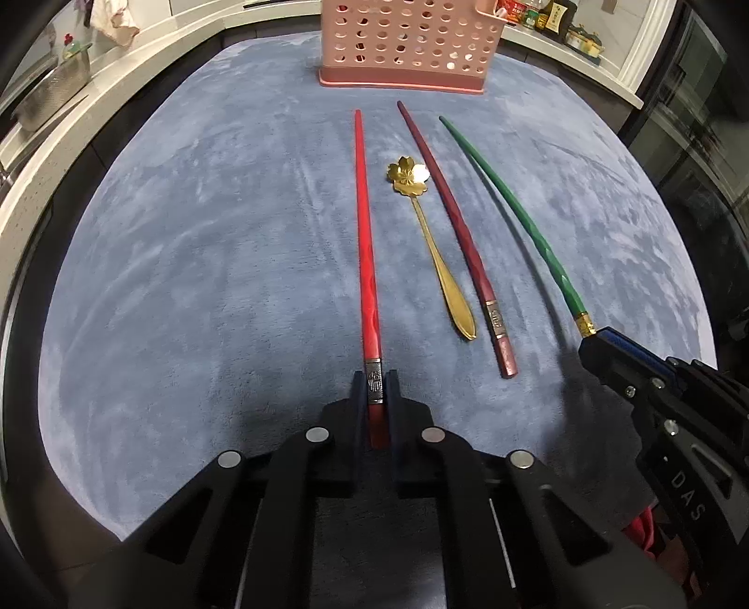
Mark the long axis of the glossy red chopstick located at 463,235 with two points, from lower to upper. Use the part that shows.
510,377 and 398,101
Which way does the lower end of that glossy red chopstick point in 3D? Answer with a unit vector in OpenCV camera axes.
[0.19, 0.91, -0.37]
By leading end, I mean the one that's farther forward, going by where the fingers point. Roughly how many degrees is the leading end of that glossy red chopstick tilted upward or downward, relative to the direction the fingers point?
Upward by 52 deg
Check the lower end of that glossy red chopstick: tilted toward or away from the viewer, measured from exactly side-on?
Toward the viewer
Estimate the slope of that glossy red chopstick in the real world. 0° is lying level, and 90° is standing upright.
0 deg
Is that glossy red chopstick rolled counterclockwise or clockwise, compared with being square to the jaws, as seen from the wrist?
Counterclockwise
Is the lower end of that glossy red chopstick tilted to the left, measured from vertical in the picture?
Nope
